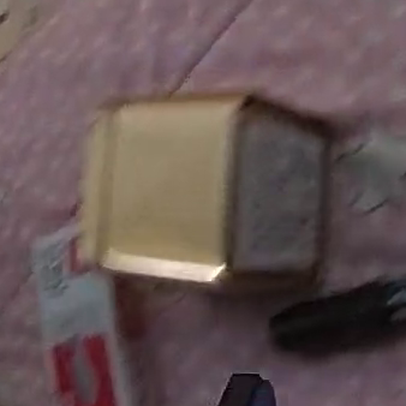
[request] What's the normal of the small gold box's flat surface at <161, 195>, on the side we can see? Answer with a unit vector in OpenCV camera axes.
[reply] [-0.63, -0.07, -0.78]
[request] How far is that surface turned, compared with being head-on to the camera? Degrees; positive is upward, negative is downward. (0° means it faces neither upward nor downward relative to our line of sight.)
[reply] 6
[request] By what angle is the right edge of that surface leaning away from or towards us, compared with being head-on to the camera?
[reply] towards by 42°
